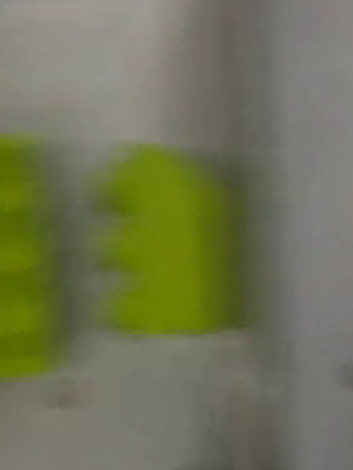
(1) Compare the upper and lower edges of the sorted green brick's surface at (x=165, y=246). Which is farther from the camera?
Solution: The upper edge
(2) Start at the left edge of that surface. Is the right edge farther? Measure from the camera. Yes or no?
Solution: Yes
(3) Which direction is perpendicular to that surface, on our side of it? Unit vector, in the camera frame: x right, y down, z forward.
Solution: (0.19, -0.18, -0.97)
